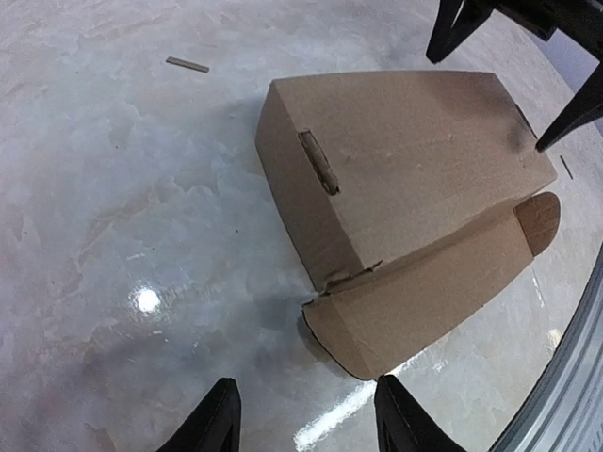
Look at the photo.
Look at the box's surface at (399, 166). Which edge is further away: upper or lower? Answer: upper
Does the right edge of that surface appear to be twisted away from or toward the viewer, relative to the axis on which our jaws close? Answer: away
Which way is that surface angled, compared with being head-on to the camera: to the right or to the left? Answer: right
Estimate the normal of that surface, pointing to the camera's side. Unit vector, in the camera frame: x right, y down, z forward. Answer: x=0.27, y=-0.33, z=-0.90
